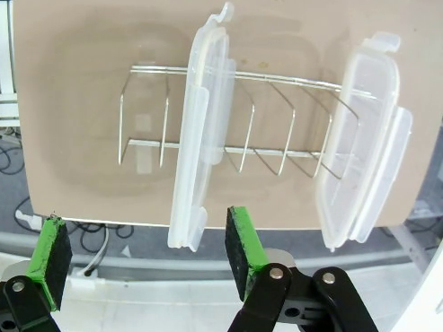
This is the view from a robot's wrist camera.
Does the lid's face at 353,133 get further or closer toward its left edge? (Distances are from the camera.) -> further
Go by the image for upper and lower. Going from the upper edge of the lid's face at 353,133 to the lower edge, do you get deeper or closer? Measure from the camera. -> closer
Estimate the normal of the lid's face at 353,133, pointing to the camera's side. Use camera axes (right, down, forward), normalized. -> [-0.98, -0.18, -0.04]
